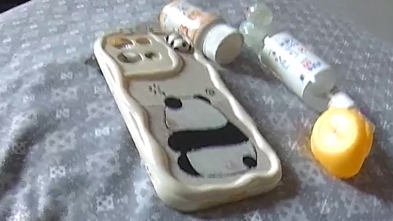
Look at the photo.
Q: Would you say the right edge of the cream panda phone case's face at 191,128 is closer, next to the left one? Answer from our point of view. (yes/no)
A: No.
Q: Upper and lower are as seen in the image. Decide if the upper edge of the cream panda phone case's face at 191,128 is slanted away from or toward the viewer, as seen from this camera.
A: Away from the viewer.
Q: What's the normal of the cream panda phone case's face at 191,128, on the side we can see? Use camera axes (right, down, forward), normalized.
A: [0.27, -0.73, -0.63]
